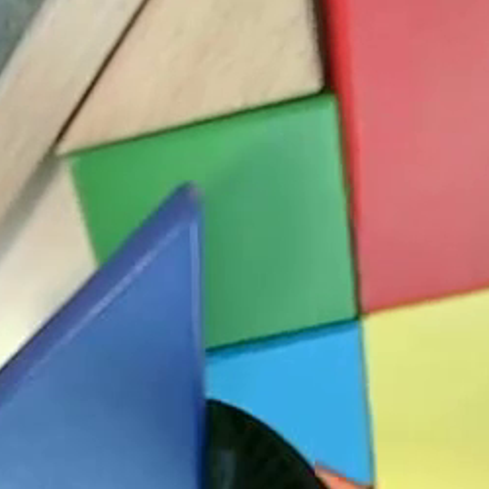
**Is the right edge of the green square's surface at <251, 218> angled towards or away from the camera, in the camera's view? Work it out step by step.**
Normal (right, down, forward): x=0.21, y=0.48, z=-0.85
Result: Away

